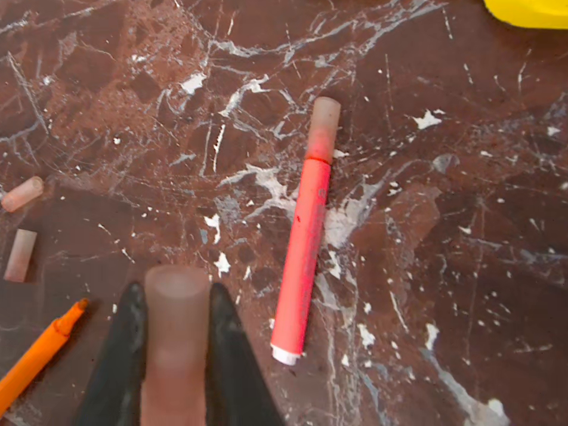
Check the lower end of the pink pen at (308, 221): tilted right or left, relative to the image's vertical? left
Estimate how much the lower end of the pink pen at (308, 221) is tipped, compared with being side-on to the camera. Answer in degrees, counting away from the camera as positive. -6
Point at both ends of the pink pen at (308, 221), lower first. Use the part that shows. (283, 363) and (329, 98)
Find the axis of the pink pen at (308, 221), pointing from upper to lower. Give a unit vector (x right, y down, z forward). [-0.24, 0.97, -0.10]
